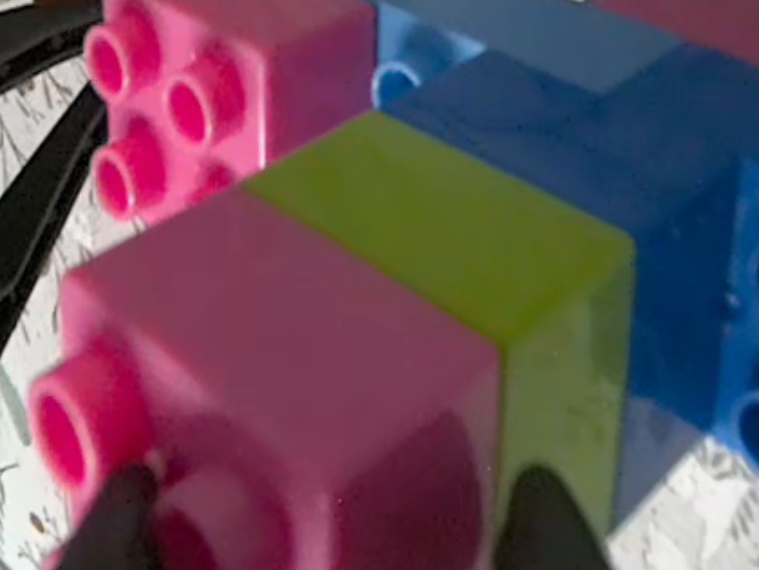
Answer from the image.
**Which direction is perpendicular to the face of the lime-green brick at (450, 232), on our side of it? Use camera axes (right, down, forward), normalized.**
(0.03, -0.82, -0.58)

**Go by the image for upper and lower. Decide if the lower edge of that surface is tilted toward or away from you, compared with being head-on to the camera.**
toward

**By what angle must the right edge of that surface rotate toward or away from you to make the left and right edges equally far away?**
turn it toward me by 5 deg

